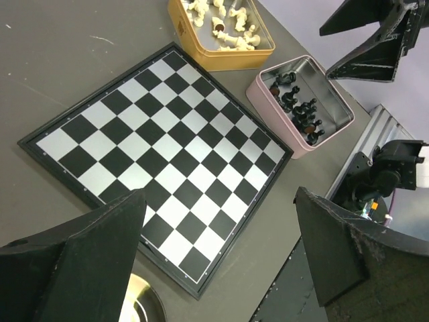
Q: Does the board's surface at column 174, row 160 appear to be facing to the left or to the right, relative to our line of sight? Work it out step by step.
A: Normal (right, down, forward): x=0.36, y=-0.36, z=-0.86
Result: to the right
